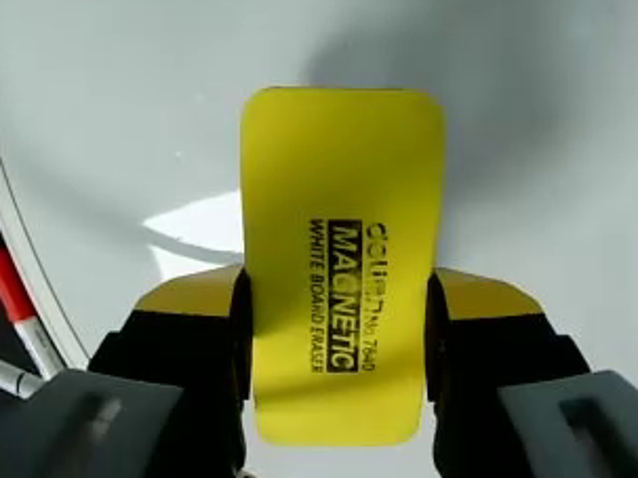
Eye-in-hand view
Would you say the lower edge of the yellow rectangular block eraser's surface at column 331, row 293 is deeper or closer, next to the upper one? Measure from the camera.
Deeper

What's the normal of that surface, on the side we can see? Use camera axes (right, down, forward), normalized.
[-0.04, 0.34, -0.94]

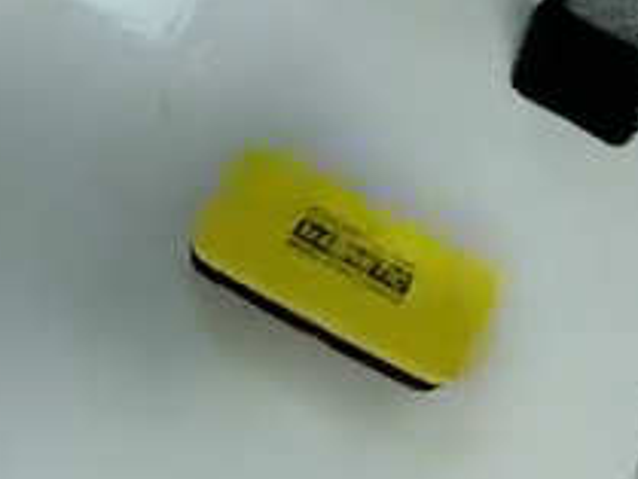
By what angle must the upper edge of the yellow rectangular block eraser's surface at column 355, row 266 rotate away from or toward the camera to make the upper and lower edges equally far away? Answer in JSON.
{"turn": "toward", "degrees": 16}

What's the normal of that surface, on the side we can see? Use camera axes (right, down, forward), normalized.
[0.13, -0.31, -0.94]

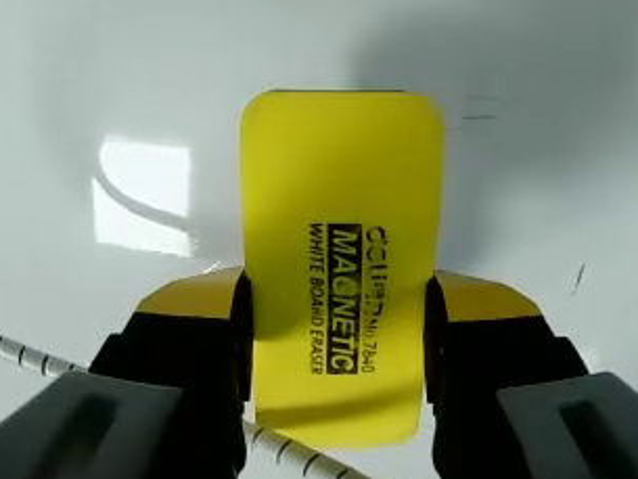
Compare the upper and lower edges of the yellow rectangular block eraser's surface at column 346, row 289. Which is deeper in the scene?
The lower edge

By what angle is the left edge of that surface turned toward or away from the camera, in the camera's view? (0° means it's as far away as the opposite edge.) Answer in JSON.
{"direction": "away", "degrees": 1}

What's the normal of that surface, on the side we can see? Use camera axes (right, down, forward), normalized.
[-0.08, 0.23, -0.97]

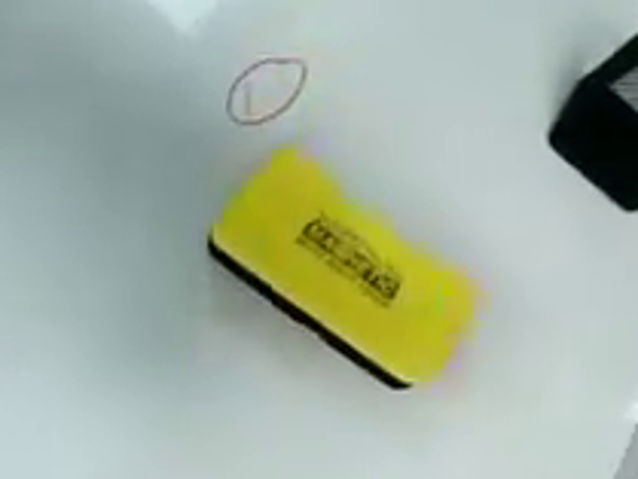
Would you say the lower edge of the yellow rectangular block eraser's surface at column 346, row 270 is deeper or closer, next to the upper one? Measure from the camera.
Closer

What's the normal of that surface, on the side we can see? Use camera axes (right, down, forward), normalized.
[0.24, -0.34, -0.91]

